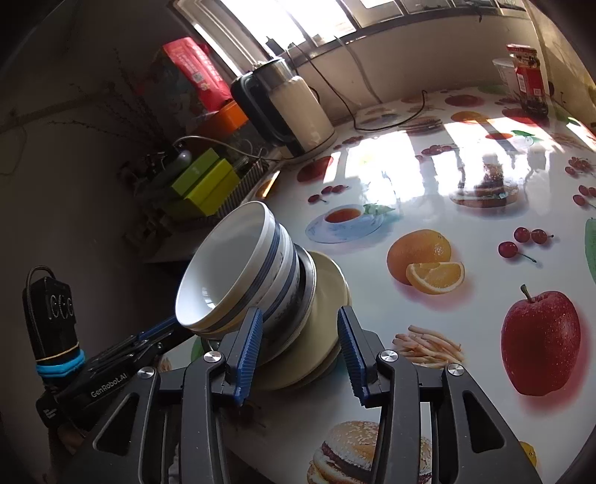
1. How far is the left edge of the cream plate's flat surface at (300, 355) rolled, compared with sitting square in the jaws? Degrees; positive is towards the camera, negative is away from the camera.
-35
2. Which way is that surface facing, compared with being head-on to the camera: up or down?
up
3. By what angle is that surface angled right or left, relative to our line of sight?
37° left
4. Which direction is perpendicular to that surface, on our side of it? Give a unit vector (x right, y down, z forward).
x=-0.56, y=-0.69, z=-0.45
